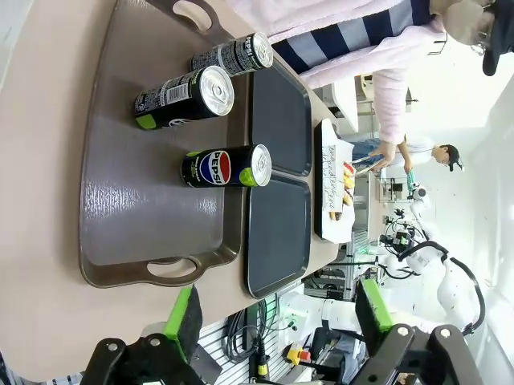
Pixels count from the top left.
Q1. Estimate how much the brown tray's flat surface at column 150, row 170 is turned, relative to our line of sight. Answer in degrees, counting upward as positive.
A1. 5

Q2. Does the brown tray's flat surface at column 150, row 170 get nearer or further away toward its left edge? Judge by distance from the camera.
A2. Nearer.

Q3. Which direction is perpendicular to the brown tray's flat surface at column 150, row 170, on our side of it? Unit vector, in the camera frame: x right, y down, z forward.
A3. x=0.86, y=-0.01, z=-0.51

